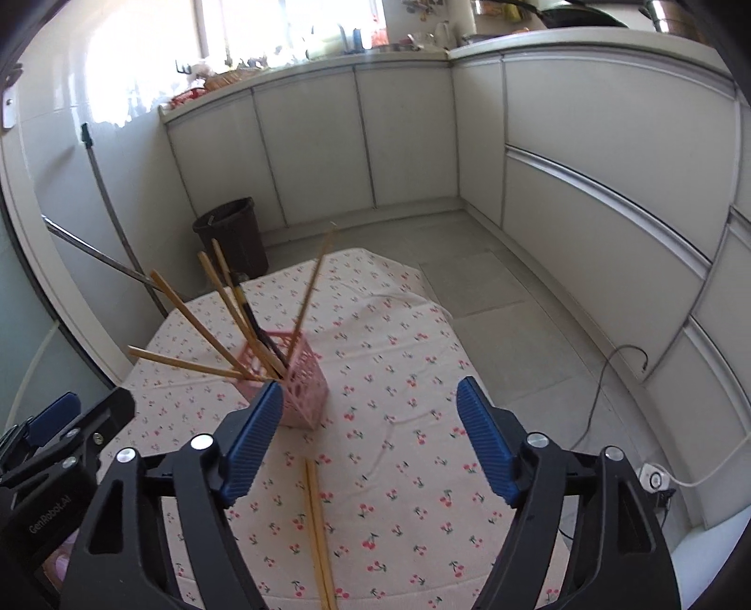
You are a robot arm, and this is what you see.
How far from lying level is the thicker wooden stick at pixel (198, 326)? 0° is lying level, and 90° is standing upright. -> 69 degrees
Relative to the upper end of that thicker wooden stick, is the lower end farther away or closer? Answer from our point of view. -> Farther away
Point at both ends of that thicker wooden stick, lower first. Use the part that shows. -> (250, 377) and (152, 271)
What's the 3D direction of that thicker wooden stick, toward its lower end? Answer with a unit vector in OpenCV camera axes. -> [0.46, 0.72, 0.52]
